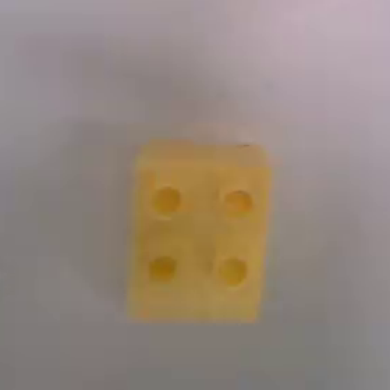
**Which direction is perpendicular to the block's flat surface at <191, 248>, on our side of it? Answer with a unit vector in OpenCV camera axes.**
[0.02, 0.37, -0.93]

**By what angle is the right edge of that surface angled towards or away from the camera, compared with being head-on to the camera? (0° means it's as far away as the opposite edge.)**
away from the camera by 1 deg

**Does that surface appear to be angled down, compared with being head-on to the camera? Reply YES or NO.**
YES

